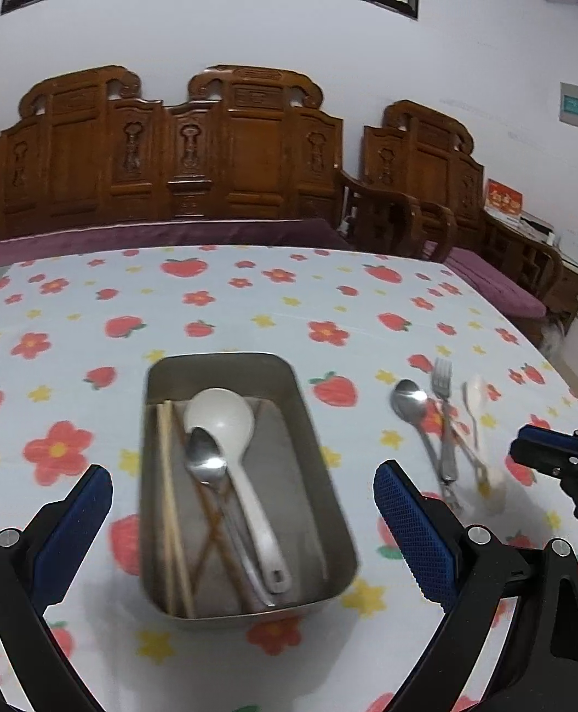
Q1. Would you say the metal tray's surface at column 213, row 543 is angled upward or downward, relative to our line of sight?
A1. Up.

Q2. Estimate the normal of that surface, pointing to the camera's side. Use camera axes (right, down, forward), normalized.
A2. (0.17, -0.77, -0.61)

